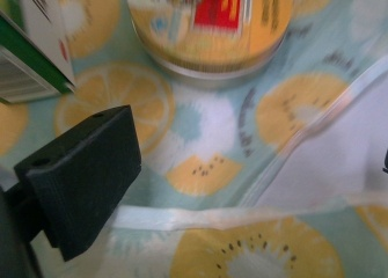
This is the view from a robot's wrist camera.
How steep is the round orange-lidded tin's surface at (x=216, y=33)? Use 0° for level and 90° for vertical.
6 deg
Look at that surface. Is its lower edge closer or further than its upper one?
closer
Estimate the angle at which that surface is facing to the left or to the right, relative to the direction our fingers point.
7 deg right
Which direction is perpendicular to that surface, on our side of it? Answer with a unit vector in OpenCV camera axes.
[-0.09, -0.18, -0.98]
